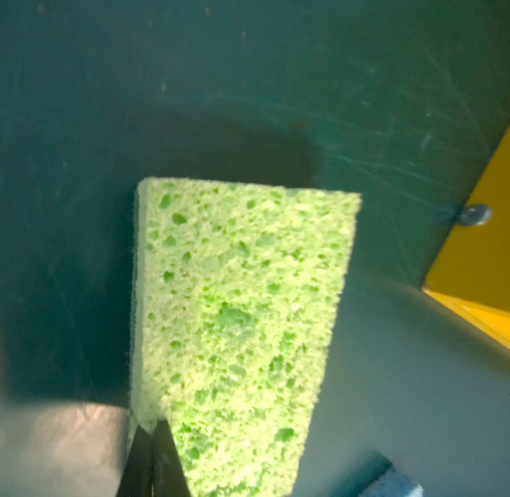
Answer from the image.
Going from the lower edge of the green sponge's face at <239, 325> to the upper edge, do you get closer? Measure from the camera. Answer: yes
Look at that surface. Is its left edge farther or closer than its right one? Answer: closer
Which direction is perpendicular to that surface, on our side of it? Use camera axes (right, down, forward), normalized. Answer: [0.53, 0.12, -0.84]
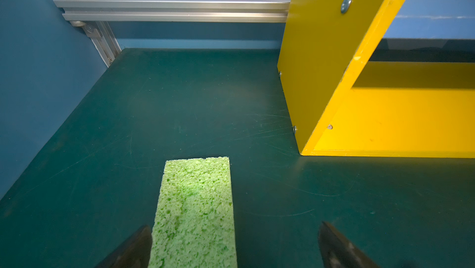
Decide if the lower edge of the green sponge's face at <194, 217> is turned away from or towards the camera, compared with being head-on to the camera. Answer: towards the camera
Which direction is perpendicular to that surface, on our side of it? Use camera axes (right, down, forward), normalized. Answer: [0.00, -0.63, -0.78]
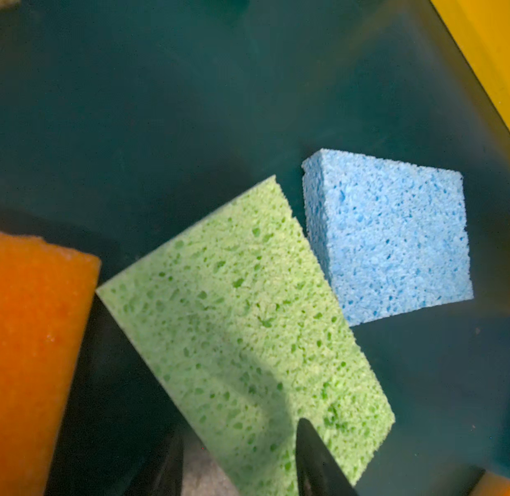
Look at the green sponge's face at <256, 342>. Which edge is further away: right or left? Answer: the right edge
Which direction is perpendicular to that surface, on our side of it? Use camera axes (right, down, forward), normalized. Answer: [0.49, -0.11, -0.87]
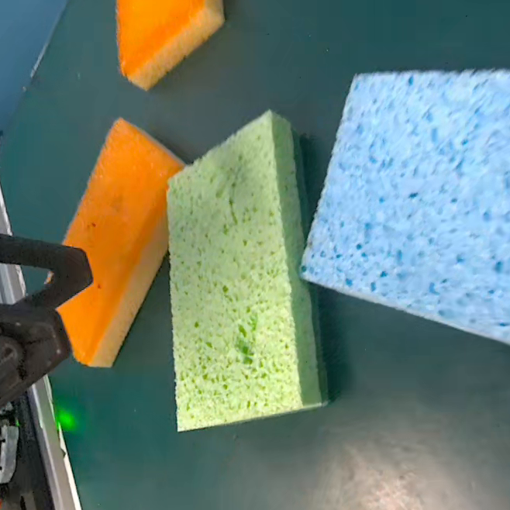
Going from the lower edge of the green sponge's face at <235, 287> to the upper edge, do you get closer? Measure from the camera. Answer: no
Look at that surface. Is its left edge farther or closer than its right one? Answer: farther
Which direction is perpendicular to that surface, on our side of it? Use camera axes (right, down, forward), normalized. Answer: [-0.68, -0.22, -0.70]
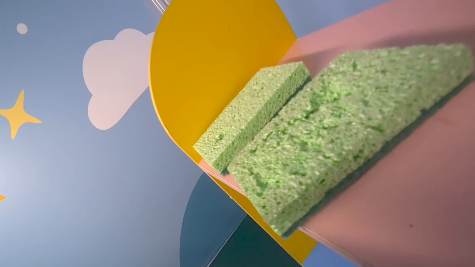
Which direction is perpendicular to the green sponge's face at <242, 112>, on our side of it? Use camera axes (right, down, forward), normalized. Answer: [-0.61, -0.67, -0.43]
